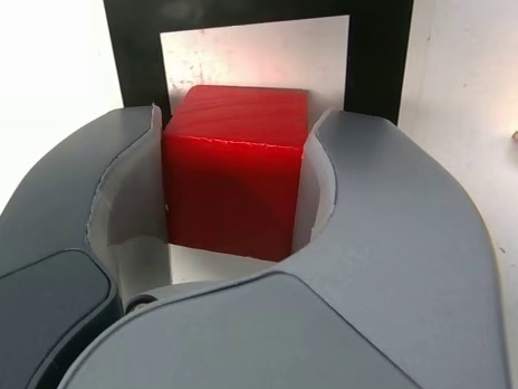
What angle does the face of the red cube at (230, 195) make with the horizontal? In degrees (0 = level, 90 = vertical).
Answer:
9 degrees
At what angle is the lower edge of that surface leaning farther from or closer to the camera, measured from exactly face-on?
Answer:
31 degrees farther
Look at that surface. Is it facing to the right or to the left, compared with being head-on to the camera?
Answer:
left
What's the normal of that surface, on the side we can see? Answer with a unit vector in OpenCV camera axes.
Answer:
(-0.13, 0.50, -0.85)
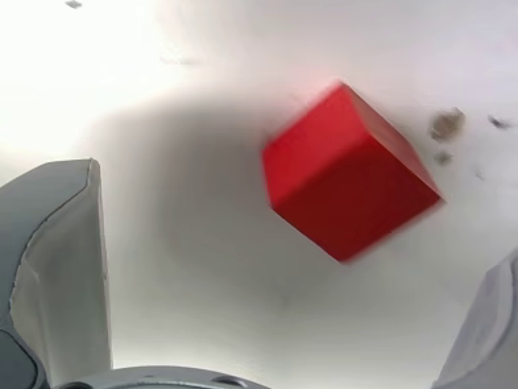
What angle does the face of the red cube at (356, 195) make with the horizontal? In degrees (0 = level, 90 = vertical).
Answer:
0 degrees
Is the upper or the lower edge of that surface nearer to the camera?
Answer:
upper
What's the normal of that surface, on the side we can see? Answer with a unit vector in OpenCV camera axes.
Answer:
(0.08, 0.57, -0.82)
